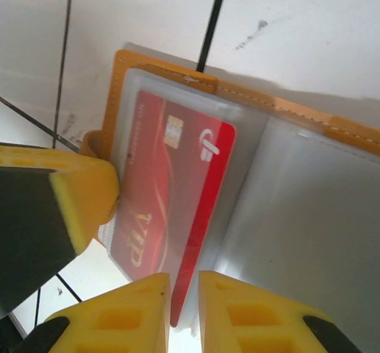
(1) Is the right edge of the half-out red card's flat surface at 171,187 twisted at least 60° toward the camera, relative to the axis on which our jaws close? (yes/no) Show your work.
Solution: Normal (right, down, forward): [-0.65, 0.10, -0.75]
Line between the fingertips: [1.00, -0.02, 0.03]
Result: No.
